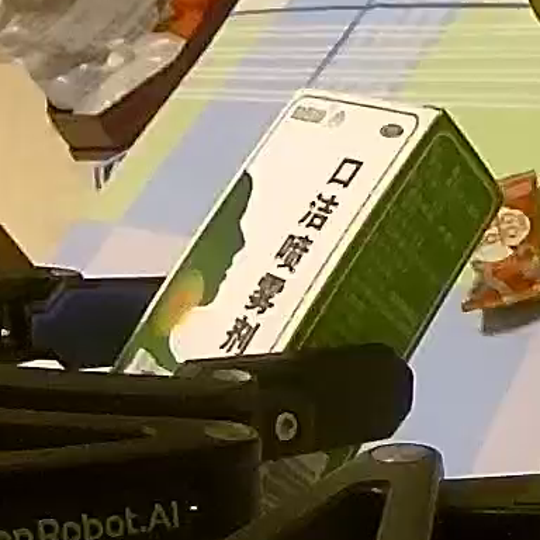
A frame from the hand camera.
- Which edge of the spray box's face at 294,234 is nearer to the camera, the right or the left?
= Right
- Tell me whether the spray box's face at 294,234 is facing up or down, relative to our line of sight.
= Up
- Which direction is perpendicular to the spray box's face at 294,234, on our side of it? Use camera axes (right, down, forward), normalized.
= (-0.60, -0.56, -0.57)
